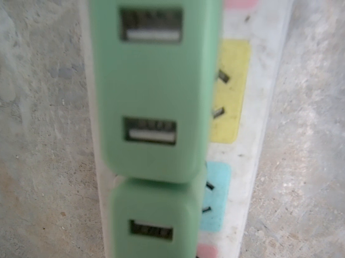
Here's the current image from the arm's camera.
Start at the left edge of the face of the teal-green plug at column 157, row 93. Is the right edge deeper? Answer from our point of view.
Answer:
No.
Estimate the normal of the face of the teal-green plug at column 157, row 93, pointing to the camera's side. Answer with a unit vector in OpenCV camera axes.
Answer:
(-0.17, 0.12, -0.98)
